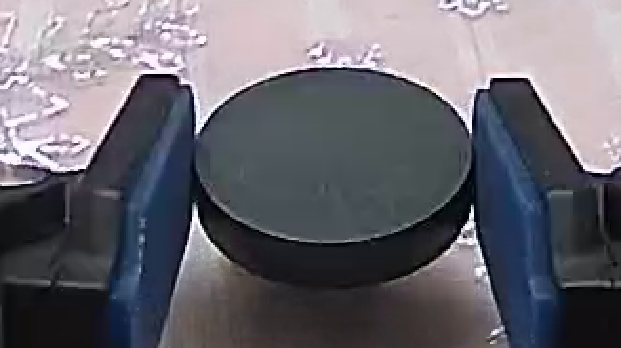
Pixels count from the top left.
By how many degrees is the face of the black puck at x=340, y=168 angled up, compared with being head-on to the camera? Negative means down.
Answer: 43
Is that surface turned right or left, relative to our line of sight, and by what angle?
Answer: 0 degrees
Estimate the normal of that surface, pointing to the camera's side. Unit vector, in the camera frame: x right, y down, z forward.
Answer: x=-0.02, y=-0.68, z=-0.74
